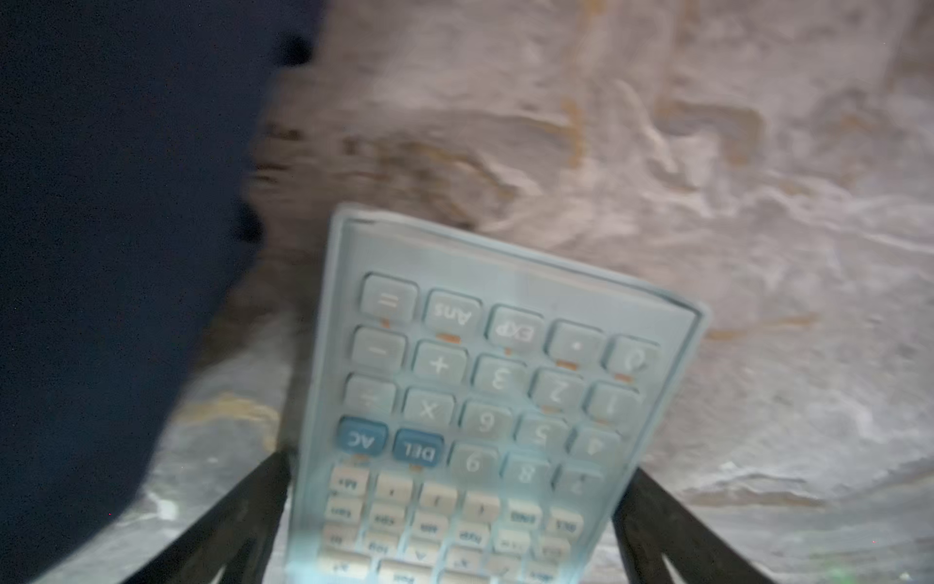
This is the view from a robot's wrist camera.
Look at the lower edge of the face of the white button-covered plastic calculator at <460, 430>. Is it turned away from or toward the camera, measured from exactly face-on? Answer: away
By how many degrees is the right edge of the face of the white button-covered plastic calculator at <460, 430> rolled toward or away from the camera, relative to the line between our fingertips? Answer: 0 degrees
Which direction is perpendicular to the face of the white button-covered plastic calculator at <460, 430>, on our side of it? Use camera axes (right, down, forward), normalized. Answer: x=0.08, y=0.30, z=-0.95
